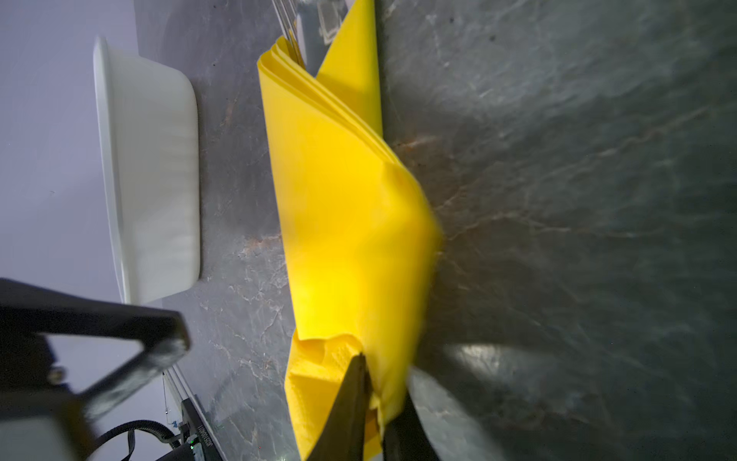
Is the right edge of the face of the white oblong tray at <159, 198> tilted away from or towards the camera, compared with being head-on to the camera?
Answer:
away
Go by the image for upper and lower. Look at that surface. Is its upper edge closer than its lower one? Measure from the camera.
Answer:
yep
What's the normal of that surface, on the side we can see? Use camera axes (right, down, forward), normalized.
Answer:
x=0.82, y=0.26, z=-0.51
